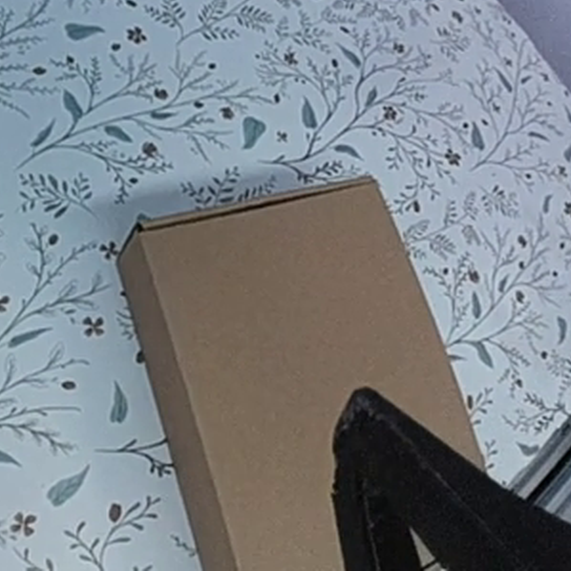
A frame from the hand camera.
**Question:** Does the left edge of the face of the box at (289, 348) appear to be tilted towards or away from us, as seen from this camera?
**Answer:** towards

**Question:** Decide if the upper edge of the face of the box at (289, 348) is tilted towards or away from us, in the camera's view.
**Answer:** away

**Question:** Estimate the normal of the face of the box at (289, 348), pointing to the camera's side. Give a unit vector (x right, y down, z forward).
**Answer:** [0.44, -0.32, -0.84]

